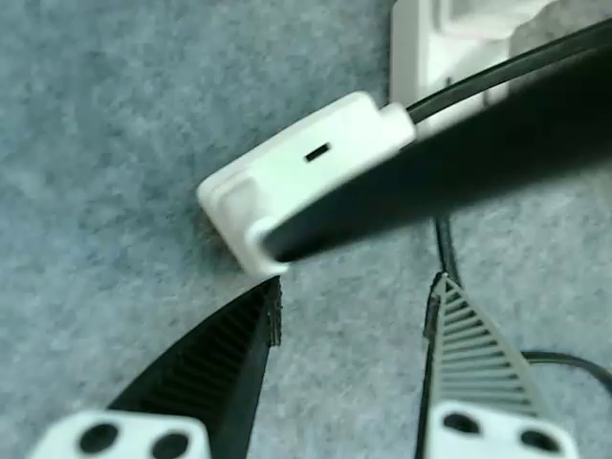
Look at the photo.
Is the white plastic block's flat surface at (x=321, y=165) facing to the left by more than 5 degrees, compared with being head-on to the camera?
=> Nope
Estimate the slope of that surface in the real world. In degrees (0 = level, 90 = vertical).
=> 2 degrees
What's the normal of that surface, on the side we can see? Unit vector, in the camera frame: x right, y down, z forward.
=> x=0.28, y=0.05, z=-0.96
